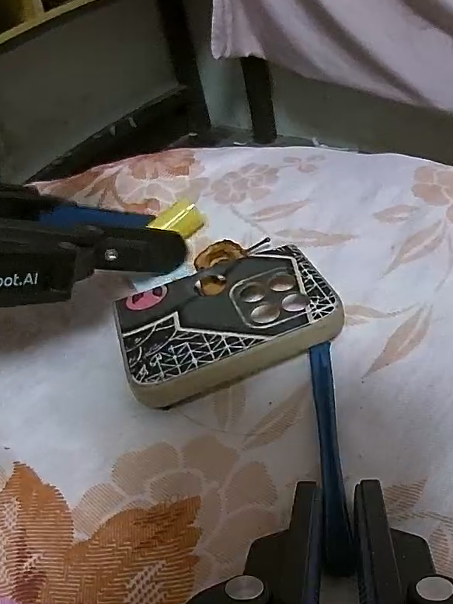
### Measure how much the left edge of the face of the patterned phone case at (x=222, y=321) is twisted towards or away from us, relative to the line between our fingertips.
3° away

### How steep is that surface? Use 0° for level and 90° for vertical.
3°

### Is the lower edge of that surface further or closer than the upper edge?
Closer

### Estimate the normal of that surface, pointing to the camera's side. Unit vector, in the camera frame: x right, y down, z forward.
(-0.20, -0.74, -0.64)

